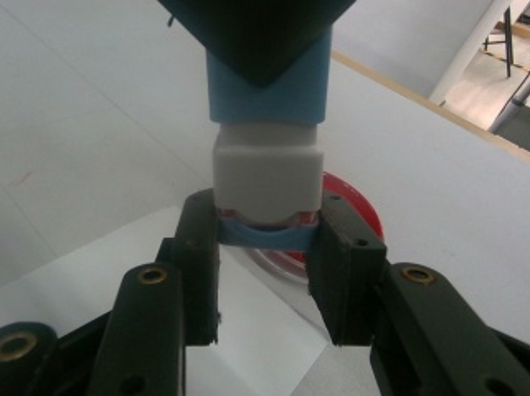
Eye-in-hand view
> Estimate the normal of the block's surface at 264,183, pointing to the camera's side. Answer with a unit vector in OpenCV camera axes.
[-0.03, 0.32, -0.95]
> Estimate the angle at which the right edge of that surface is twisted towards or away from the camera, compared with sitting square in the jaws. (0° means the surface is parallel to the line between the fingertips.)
7 deg towards.
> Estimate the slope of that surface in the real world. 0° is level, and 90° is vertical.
68 deg.
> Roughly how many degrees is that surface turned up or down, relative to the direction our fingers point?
1 deg down.
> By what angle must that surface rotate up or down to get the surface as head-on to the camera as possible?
Turn it 17 deg up.
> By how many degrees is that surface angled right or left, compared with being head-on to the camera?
2 deg left.
